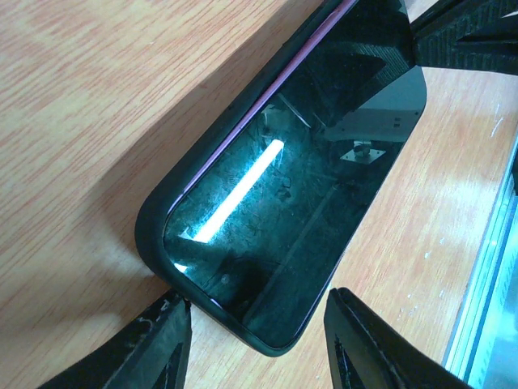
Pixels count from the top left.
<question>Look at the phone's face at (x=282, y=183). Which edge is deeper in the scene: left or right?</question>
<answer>Right</answer>
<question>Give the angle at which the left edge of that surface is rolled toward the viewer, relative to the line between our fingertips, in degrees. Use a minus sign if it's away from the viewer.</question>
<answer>40</answer>
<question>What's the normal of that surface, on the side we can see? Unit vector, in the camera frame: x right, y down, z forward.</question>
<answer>x=0.63, y=0.06, z=-0.77</answer>
